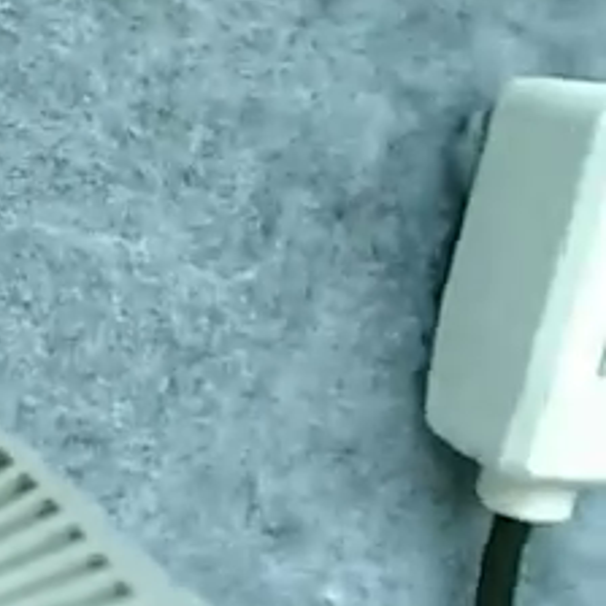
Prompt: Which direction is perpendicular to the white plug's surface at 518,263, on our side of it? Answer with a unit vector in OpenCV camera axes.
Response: (-0.80, -0.04, -0.60)

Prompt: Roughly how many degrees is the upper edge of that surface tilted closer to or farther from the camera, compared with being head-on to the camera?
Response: 4 degrees farther

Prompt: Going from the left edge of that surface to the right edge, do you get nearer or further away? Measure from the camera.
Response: nearer

